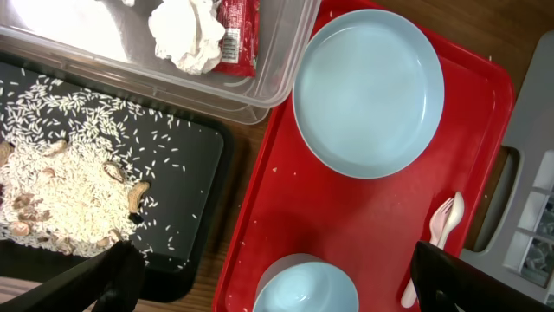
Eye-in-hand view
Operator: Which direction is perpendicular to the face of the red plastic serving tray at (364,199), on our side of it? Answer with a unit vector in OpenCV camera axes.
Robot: [0.21, 0.12, -0.97]
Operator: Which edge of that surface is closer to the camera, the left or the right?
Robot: The left edge
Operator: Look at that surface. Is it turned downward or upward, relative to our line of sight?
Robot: Down
